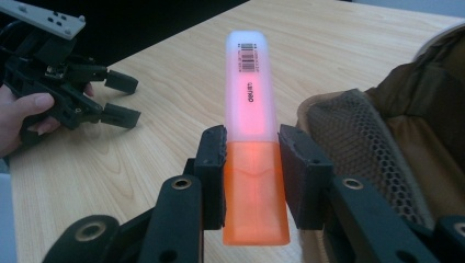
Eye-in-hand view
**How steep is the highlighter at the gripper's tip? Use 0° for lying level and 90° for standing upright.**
13°

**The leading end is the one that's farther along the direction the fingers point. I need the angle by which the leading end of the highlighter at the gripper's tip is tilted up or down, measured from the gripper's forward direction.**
40° up

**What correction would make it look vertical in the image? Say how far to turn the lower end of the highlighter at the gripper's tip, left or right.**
turn it 1° left

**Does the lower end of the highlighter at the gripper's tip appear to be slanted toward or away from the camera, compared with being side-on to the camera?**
toward

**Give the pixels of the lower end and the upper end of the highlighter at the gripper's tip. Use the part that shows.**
(254,245) and (249,30)

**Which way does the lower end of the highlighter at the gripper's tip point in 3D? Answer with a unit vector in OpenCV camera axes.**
x=-0.02, y=0.85, z=-0.52

